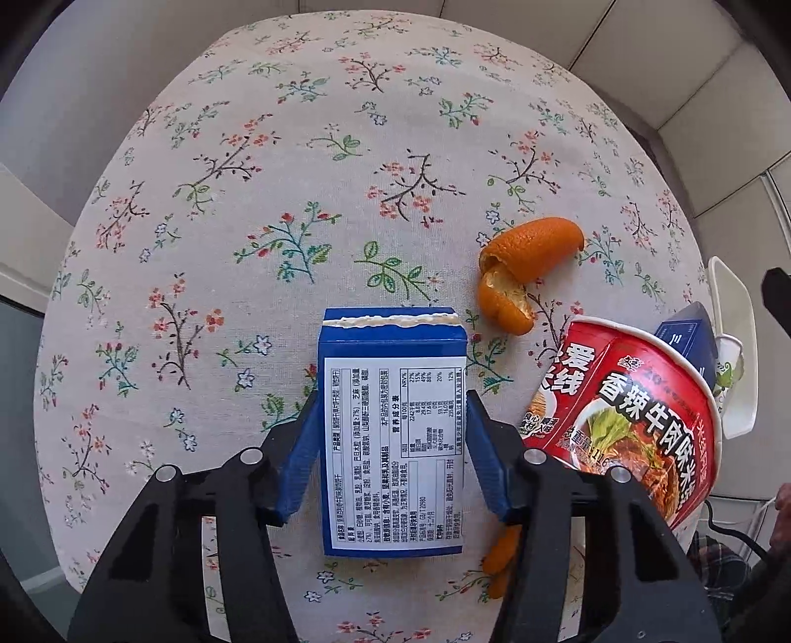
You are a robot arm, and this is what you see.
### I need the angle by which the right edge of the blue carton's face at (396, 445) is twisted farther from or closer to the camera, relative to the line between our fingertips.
2 degrees farther from the camera

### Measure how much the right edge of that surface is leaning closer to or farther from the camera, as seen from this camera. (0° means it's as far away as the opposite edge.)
3 degrees farther from the camera

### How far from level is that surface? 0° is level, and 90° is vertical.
5 degrees

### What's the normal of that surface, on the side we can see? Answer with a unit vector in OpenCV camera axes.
(0.05, -0.23, -0.97)

